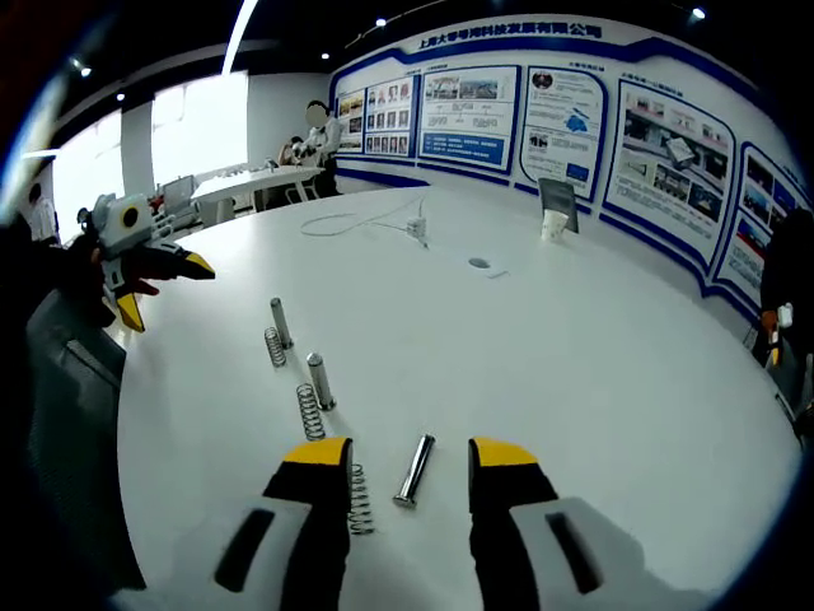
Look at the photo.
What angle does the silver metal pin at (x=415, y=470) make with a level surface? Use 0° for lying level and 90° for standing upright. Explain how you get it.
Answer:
Ends: upper (x=429, y=434); lower (x=402, y=506)
Axis, lower to upper (right, down, forward): [0.32, -0.44, 0.84]
Up: [0.05, -0.83, -0.56]
Result: 5 degrees
